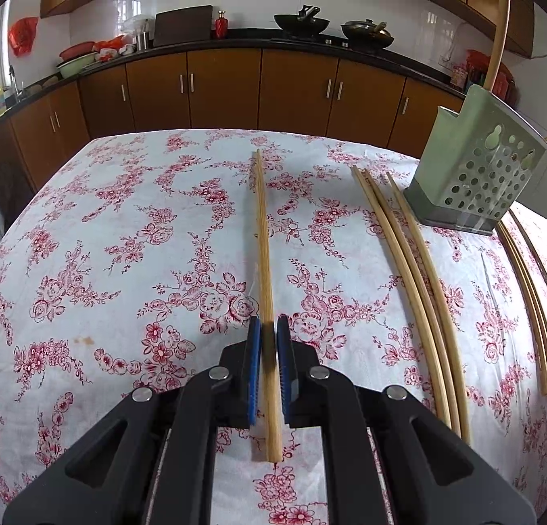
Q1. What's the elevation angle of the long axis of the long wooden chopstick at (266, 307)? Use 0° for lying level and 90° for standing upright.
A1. 0 deg.

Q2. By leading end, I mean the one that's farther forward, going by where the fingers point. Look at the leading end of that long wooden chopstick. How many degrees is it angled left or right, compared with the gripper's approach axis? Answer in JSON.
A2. {"direction": "left", "degrees": 3}

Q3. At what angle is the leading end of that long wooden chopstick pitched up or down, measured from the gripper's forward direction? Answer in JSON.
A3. {"direction": "up", "degrees": 36}

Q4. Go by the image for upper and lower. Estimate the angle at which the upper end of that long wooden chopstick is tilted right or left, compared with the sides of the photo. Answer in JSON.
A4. {"direction": "left", "degrees": 3}

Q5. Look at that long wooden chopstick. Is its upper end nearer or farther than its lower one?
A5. Farther.

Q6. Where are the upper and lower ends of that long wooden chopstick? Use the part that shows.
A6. (258, 149) and (275, 463)

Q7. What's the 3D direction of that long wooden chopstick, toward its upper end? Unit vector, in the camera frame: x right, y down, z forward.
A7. (-0.06, -0.78, 0.62)

